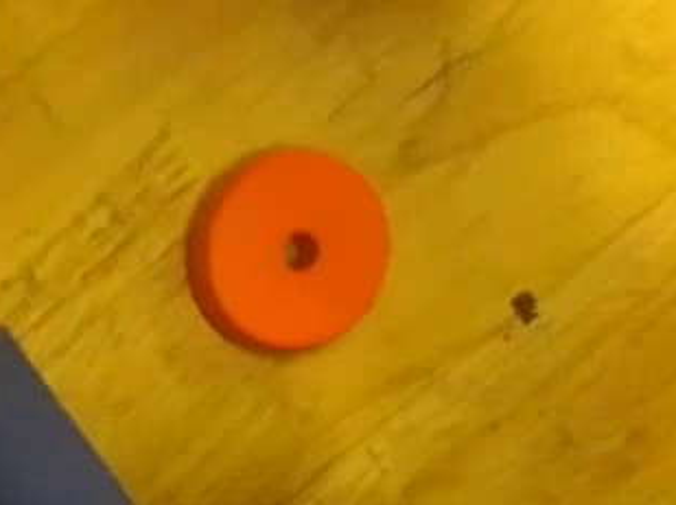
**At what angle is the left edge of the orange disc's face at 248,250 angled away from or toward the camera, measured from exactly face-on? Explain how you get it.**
Normal (right, down, forward): (0.41, -0.06, -0.91)
Result: toward by 22 deg

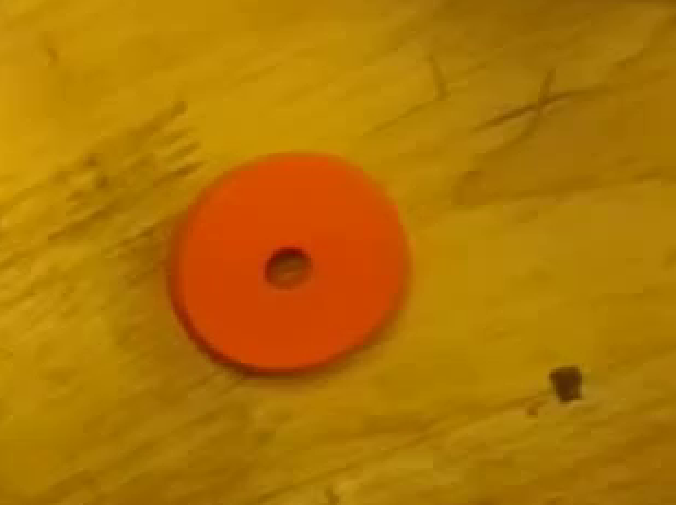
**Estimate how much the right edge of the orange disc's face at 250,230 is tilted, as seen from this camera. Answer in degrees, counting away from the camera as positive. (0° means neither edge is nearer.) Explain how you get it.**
Normal (right, down, forward): (0.21, 0.11, -0.97)
Result: 10

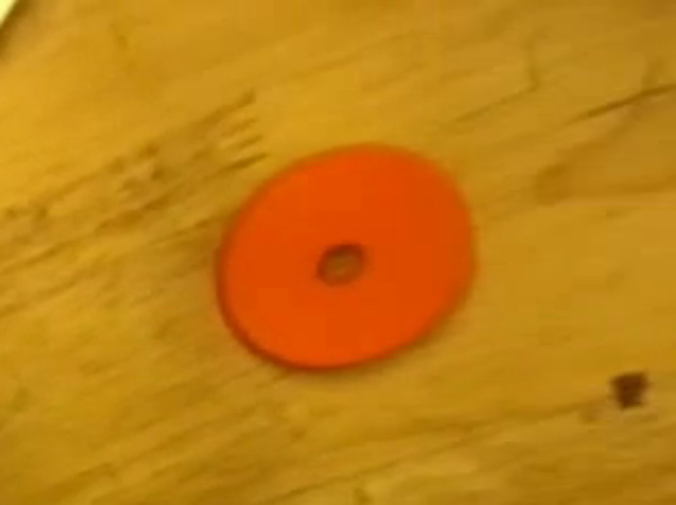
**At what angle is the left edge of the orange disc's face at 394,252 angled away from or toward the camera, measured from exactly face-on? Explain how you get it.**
Normal (right, down, forward): (0.17, 0.13, -0.98)
Result: toward by 11 deg

